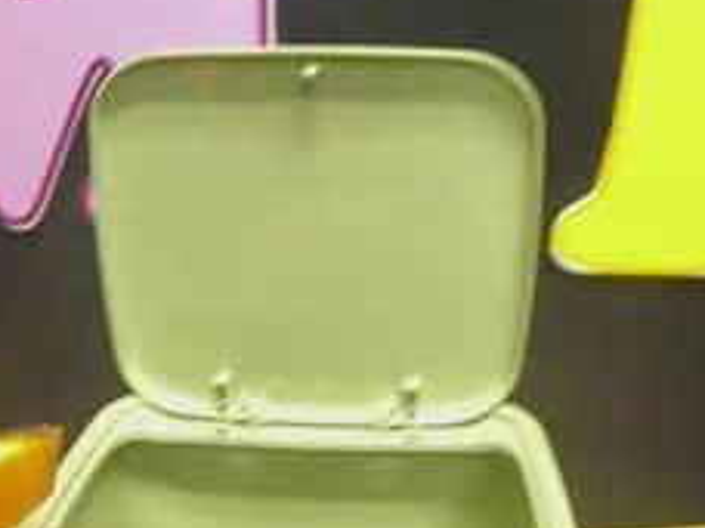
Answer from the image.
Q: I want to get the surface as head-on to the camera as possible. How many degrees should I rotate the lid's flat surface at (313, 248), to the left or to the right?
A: turn it 5 degrees to the right
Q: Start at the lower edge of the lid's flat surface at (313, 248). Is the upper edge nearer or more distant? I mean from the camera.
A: nearer
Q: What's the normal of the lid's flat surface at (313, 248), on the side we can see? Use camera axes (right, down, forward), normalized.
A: (-0.05, 0.40, -0.92)
